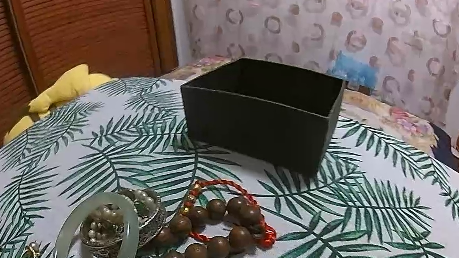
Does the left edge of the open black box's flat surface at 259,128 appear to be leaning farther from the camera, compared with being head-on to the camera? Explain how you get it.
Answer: Normal (right, down, forward): x=-0.47, y=0.45, z=-0.76
Result: yes
